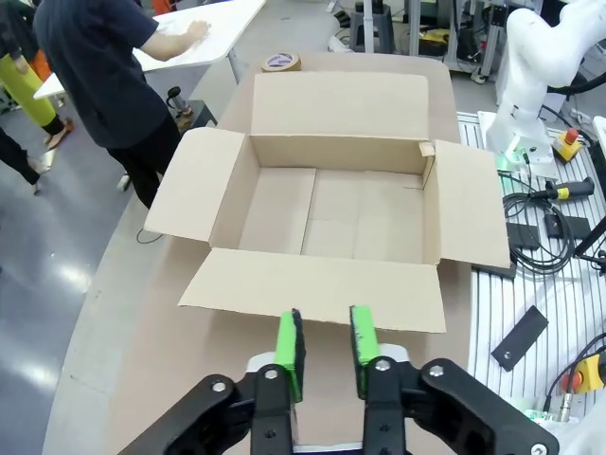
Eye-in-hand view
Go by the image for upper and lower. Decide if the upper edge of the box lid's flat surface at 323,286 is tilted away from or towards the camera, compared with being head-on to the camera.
away
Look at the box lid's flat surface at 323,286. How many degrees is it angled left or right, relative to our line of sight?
0 degrees
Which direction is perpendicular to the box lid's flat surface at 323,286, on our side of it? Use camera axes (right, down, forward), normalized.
(-0.03, -0.87, -0.49)
